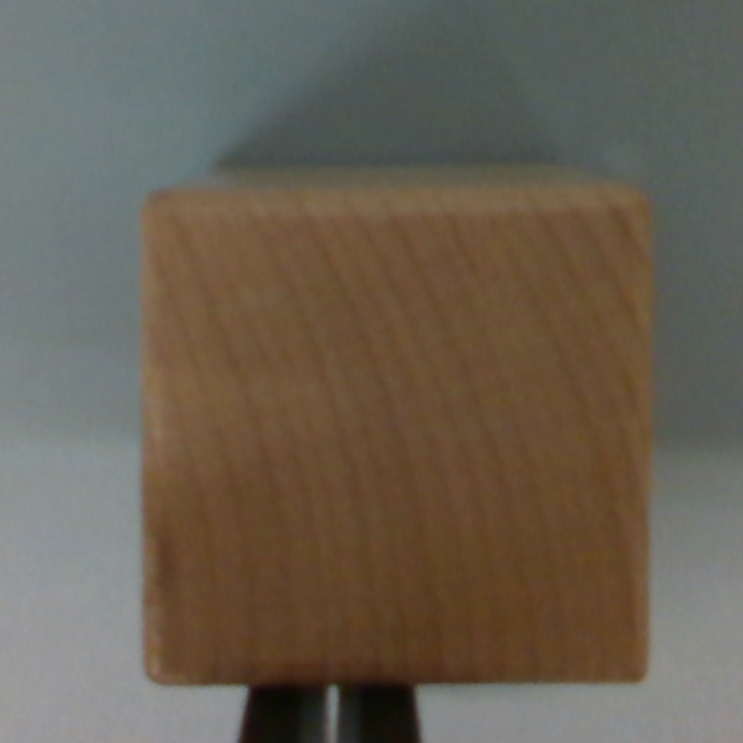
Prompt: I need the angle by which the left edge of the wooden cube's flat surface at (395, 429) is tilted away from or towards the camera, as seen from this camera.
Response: towards by 1°

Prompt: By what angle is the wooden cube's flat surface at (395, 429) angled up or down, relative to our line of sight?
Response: down by 13°

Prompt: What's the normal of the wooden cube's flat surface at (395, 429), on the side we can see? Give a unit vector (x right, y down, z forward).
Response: [0.00, 0.19, -0.98]

